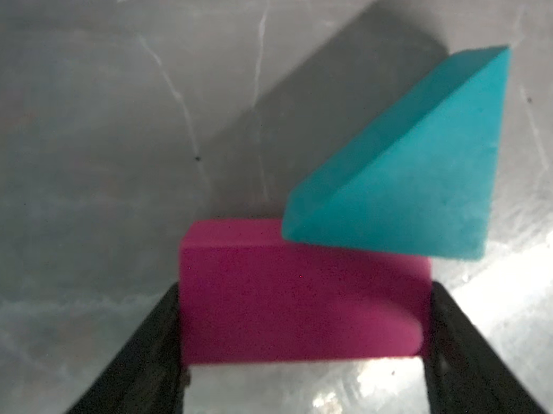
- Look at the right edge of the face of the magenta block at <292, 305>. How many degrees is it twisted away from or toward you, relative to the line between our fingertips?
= 0°
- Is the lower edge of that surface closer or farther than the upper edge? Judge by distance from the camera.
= farther
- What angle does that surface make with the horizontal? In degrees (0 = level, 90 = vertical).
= 2°
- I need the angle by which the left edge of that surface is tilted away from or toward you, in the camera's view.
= 4° away
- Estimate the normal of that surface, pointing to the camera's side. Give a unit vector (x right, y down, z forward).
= (-0.10, 0.30, -0.95)
